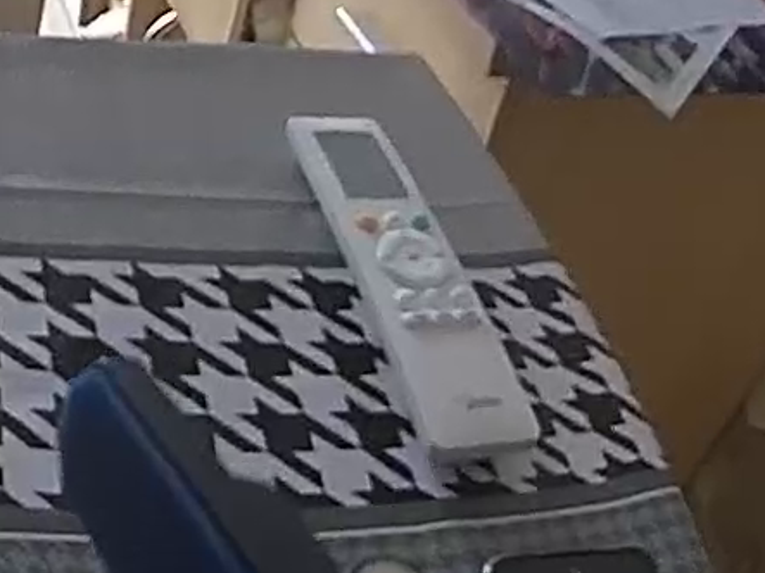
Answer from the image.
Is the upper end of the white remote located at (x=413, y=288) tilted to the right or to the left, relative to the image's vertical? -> Left
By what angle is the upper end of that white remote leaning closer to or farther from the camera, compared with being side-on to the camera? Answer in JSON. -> {"direction": "farther", "degrees": 42}
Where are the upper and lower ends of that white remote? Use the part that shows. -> (x=318, y=98) and (x=491, y=484)
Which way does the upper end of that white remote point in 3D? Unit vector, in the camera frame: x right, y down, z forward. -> (-0.34, -0.67, 0.66)
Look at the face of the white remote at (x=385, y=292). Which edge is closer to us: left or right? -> The left edge
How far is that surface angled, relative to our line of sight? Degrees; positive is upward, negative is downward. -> 51
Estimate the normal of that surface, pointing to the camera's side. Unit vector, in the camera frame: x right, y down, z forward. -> (0.30, -0.74, -0.60)
